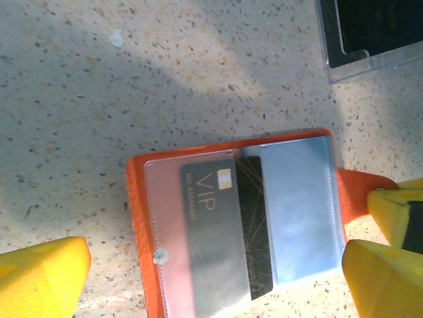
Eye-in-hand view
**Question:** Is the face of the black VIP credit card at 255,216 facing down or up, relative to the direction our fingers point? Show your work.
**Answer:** Normal (right, down, forward): x=0.40, y=-0.02, z=-0.92
Fingers: x=0.02, y=-0.46, z=0.89
Result: up

